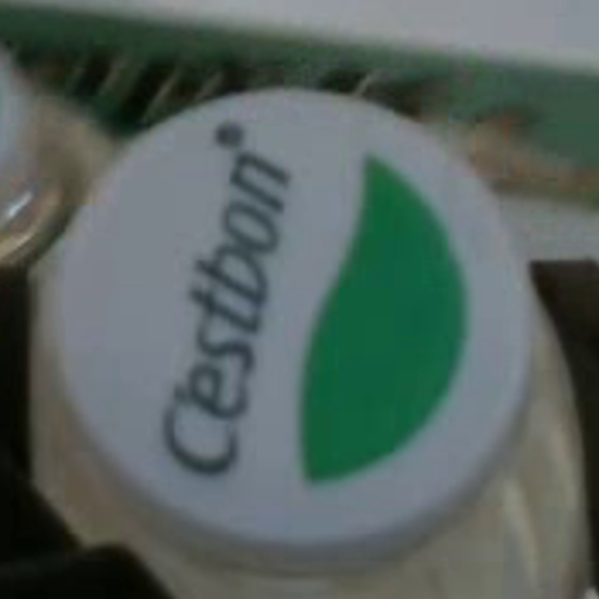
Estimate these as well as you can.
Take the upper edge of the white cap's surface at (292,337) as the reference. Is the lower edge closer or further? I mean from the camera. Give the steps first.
Normal (right, down, forward): (0.00, -0.50, -0.86)
Result: closer
